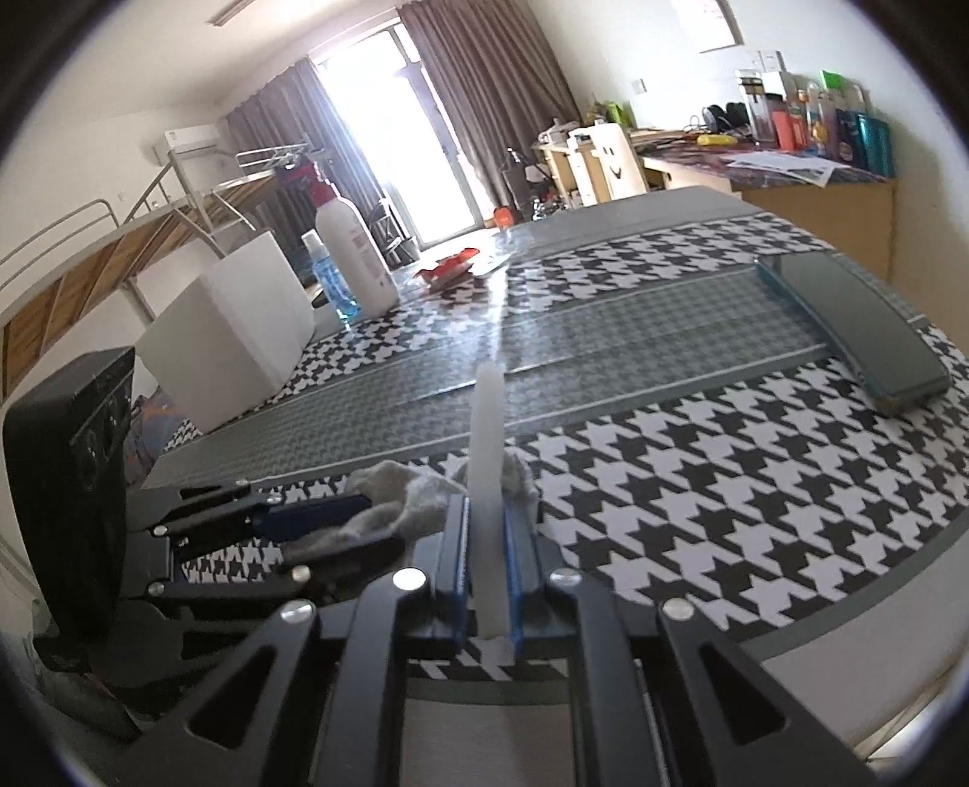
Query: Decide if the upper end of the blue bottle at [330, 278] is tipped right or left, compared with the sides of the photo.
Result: left
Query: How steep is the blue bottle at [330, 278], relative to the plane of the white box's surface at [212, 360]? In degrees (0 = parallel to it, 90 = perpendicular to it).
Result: 8°
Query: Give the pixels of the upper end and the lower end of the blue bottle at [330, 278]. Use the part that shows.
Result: [307, 232] and [354, 324]
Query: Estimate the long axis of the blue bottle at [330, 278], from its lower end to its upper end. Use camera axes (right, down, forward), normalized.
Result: [-0.35, -0.80, -0.49]
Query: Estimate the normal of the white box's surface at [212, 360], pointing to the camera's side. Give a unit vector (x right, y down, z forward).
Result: [0.09, 0.61, -0.79]
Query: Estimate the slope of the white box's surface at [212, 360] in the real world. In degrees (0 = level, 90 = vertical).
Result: 89°
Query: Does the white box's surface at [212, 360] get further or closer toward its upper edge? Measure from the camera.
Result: closer
